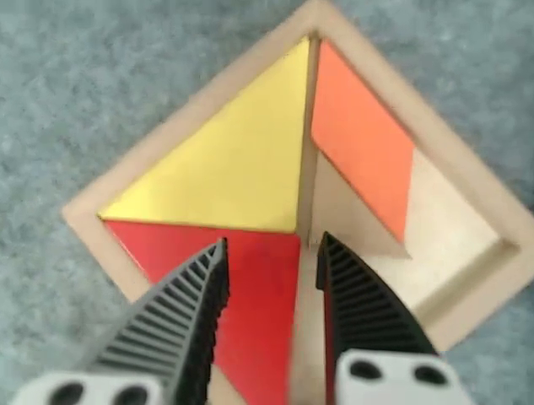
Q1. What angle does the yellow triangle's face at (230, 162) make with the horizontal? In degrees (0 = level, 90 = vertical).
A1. 1°

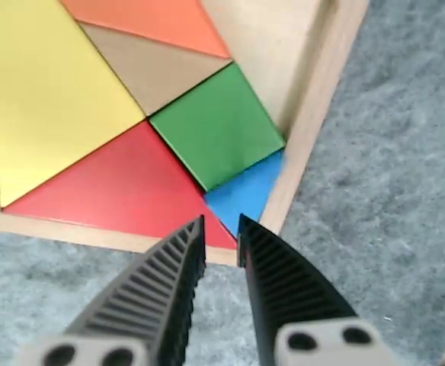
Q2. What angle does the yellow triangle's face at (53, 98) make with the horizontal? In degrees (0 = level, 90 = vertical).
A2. 2°

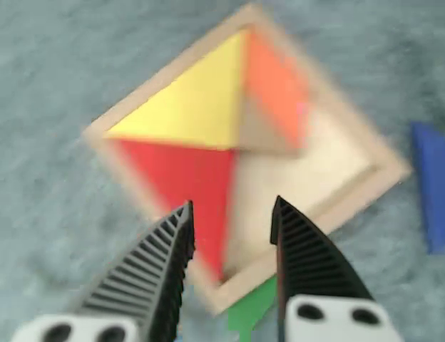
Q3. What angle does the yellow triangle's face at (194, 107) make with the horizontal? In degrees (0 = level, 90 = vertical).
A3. 2°

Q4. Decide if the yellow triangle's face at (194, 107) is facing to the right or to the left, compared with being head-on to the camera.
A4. to the left

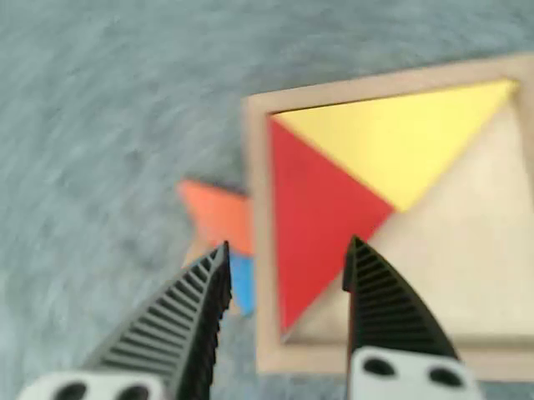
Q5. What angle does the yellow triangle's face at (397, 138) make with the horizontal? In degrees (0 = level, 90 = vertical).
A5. 1°

